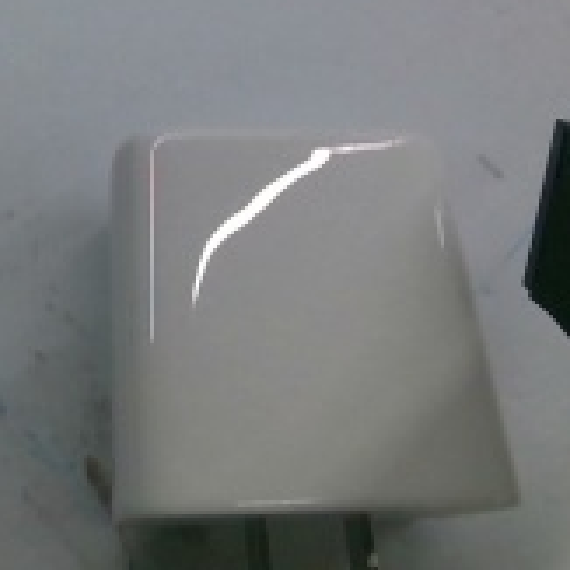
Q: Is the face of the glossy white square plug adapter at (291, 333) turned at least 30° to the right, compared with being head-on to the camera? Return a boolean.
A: False
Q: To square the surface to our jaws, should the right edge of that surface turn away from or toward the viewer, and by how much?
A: Turn it toward the viewer by 4°
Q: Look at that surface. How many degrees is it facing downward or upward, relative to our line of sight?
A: Up by 17°
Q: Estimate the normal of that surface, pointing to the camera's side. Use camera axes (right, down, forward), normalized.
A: x=0.24, y=-0.33, z=-0.91
